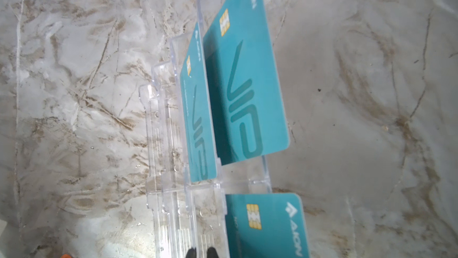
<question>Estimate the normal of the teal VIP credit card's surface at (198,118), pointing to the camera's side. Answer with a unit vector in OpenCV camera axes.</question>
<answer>[-0.87, 0.00, -0.50]</answer>
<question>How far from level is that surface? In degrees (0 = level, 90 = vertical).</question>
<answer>59°.</answer>
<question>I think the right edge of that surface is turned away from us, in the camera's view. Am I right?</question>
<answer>No.</answer>
